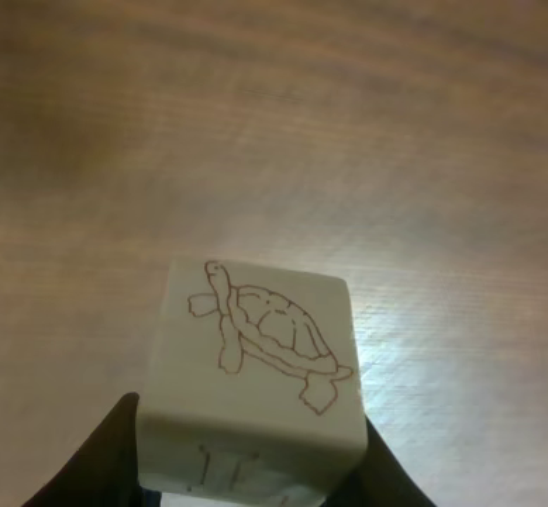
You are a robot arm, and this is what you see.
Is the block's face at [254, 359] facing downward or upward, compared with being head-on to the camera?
Upward.
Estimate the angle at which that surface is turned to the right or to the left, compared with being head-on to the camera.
To the right by 16 degrees.
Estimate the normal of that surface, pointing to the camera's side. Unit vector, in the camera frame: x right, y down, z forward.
[0.25, -0.69, -0.67]
